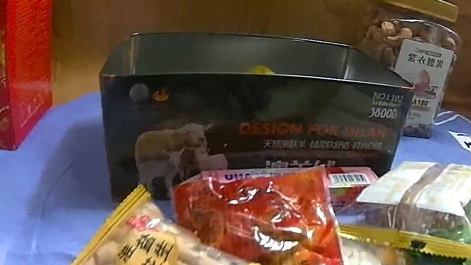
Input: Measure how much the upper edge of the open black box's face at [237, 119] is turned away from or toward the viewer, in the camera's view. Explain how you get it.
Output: Normal (right, down, forward): (0.14, 0.41, -0.90)
Result: Toward by 23 degrees.
